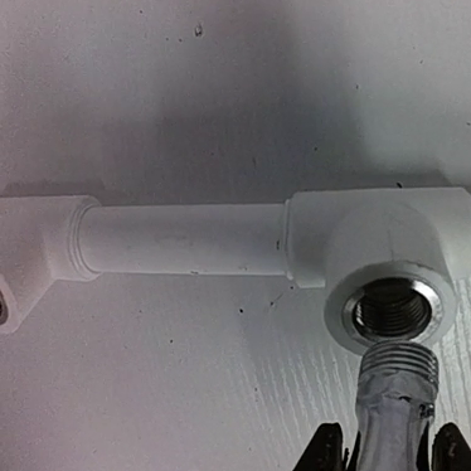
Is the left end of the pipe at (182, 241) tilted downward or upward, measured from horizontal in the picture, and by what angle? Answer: 0°.
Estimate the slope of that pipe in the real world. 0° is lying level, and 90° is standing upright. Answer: 0°.
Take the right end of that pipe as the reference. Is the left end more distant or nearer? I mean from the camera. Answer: More distant.
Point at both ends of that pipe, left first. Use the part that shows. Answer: (78, 241) and (286, 240)
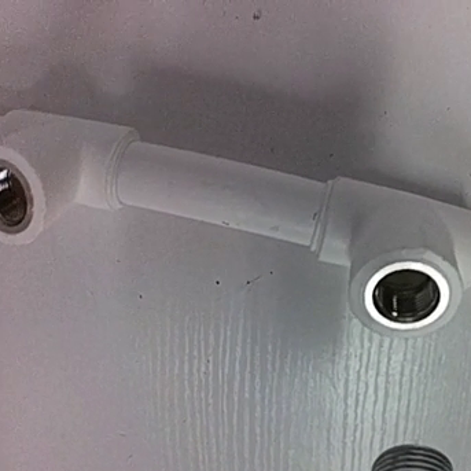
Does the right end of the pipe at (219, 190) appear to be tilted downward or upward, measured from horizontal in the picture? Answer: Down.
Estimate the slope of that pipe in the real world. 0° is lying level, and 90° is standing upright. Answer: 1°.
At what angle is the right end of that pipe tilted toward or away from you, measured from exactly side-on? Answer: Toward by 13°.
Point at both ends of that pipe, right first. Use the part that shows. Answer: (318, 214) and (118, 168)
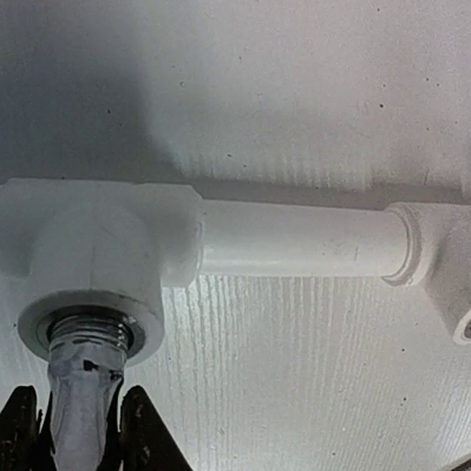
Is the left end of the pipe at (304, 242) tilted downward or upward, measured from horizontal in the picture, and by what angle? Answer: Up by 3°.
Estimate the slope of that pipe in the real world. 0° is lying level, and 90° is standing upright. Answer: 2°.
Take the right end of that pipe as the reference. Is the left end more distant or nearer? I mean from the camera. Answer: Nearer.
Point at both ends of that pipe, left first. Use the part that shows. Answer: (201, 235) and (407, 247)
